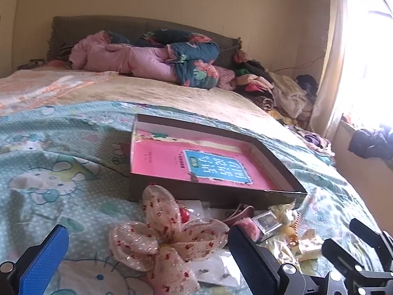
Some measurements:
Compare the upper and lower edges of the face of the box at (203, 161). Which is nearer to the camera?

Lower

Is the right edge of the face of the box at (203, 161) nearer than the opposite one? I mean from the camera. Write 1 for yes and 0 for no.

0

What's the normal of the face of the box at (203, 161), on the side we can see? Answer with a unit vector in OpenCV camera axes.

[0.28, -0.87, -0.40]

